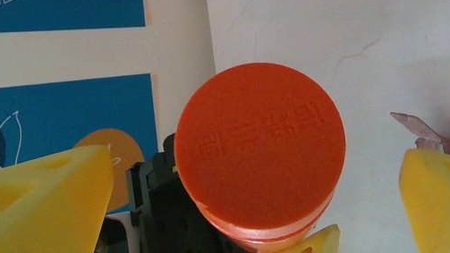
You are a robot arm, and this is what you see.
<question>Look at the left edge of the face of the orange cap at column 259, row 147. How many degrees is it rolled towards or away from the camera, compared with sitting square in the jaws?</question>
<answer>Away by 7°.</answer>
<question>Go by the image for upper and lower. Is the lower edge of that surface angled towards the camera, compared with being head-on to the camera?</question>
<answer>Yep.</answer>
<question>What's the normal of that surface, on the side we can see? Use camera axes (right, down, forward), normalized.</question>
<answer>[-0.19, -0.36, -0.92]</answer>
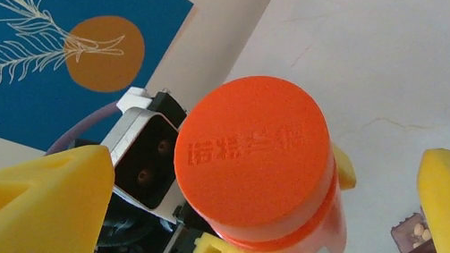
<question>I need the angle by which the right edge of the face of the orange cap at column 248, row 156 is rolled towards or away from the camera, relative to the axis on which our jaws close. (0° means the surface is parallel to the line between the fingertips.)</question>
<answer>Towards by 9°.</answer>
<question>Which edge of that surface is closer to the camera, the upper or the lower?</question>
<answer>Lower.</answer>
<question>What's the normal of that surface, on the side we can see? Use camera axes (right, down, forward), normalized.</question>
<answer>[-0.23, -0.53, -0.82]</answer>
